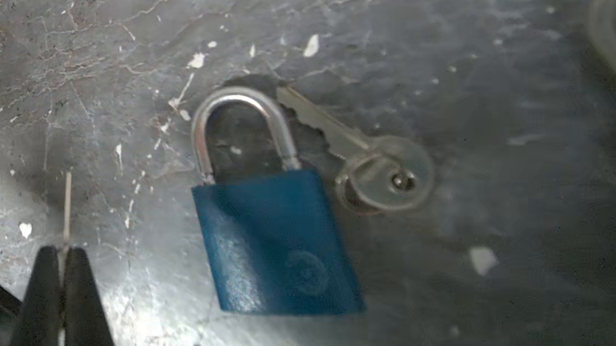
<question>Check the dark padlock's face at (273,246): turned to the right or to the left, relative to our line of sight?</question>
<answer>To the left.</answer>
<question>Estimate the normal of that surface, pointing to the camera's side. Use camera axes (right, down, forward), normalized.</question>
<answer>x=-0.10, y=0.00, z=-1.00</answer>
